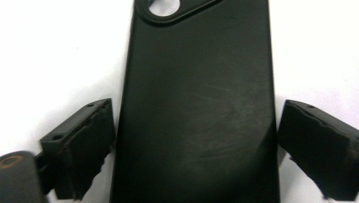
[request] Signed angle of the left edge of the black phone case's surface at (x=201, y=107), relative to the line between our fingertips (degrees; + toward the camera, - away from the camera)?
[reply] 0
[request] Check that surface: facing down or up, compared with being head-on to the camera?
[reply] up
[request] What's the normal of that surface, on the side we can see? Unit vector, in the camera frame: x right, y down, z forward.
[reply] x=0.00, y=-0.18, z=-0.98
